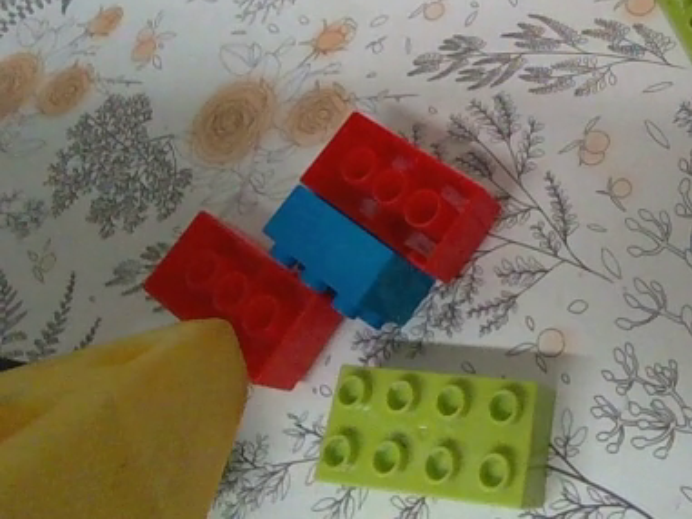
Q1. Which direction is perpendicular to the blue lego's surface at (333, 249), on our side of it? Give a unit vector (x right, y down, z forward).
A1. [-0.54, -0.25, -0.80]

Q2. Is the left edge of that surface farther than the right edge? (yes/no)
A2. Yes

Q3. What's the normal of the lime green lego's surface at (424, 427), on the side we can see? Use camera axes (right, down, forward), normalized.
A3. [-0.52, -0.26, -0.81]

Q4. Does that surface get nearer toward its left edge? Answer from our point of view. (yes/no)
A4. No

